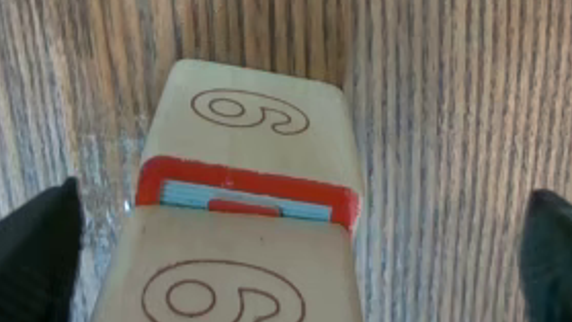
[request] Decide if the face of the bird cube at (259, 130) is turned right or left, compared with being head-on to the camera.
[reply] right
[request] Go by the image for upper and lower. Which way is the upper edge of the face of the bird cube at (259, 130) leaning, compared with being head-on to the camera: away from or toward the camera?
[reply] away
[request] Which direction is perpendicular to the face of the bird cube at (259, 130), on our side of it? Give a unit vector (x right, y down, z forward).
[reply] (0.20, -0.80, -0.56)
